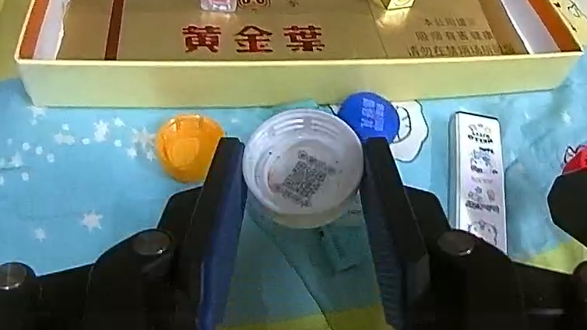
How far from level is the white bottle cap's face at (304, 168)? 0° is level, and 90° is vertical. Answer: 25 degrees
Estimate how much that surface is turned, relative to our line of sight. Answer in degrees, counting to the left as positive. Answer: -1
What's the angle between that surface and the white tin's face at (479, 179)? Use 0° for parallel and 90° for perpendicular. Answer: 25 degrees
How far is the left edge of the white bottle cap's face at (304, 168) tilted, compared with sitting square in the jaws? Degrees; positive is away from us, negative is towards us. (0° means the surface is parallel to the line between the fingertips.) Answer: 0
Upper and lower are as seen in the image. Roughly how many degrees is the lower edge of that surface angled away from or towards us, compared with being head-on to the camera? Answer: towards us by 6 degrees
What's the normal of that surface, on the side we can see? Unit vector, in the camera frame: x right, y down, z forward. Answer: (0.00, -0.11, -0.99)
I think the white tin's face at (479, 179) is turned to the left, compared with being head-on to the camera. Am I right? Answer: no
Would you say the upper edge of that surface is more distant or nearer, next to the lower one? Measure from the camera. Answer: more distant
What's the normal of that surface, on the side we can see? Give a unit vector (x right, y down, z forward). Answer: (0.14, -0.49, -0.86)
